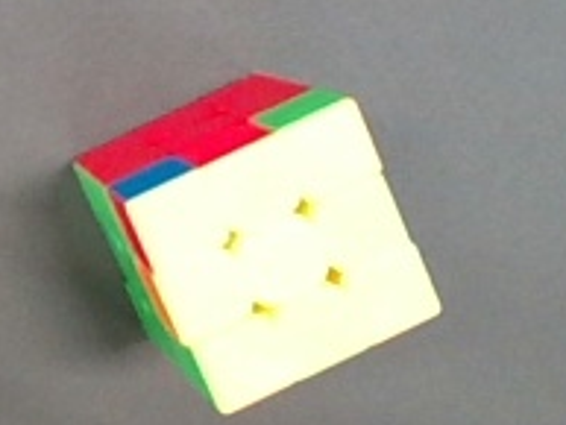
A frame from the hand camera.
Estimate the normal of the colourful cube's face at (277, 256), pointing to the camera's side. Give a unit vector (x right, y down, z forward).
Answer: (0.42, 0.20, -0.88)
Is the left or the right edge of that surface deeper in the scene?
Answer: Right
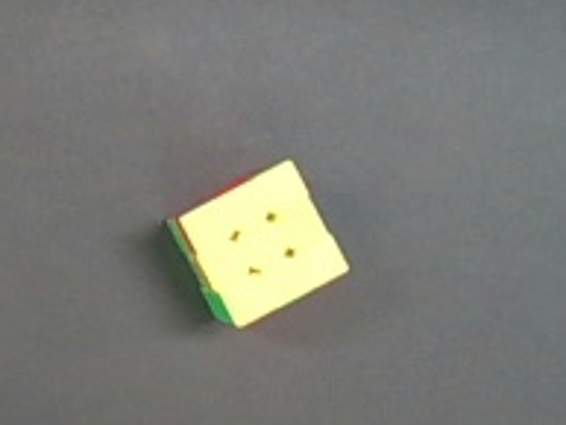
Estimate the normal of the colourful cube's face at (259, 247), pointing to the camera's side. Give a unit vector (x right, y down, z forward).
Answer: (0.25, -0.03, -0.97)
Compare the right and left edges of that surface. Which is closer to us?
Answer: Left
